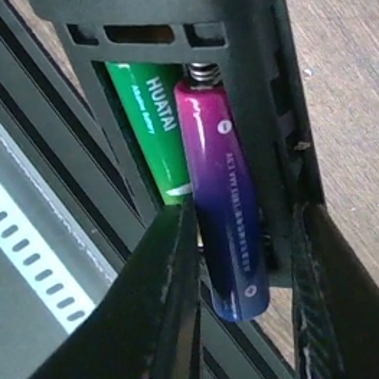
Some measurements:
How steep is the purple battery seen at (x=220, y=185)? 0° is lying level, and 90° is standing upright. 8 degrees.
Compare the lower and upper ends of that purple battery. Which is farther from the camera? The lower end.
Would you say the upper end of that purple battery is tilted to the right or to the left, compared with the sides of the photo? To the left.
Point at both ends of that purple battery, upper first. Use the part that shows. (x=194, y=63) and (x=249, y=320)
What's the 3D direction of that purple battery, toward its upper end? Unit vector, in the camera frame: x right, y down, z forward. (-0.20, -0.77, -0.60)
